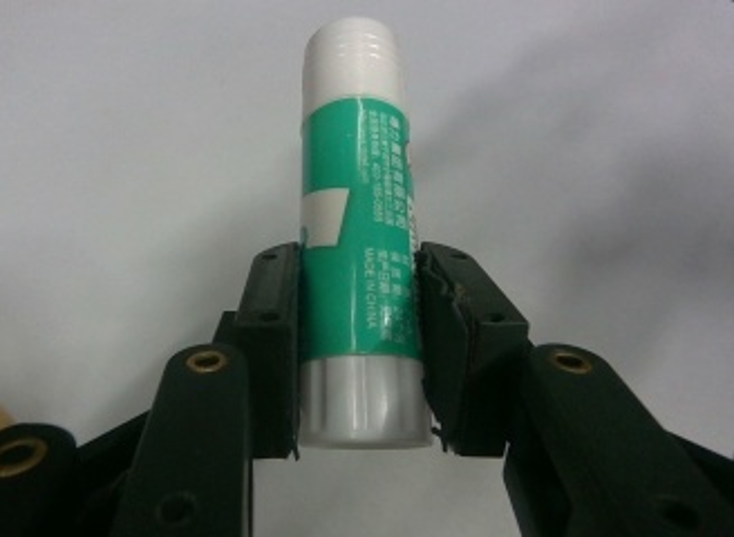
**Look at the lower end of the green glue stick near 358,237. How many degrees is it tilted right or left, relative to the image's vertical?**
right by 1°

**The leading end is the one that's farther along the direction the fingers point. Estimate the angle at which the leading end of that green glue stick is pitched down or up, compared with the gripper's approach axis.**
up by 55°

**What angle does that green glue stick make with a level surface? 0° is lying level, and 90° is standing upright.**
13°

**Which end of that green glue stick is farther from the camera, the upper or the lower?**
upper

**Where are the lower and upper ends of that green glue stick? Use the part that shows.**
360,446 and 356,18

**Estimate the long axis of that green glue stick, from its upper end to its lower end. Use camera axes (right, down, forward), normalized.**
[0.01, 0.95, -0.30]

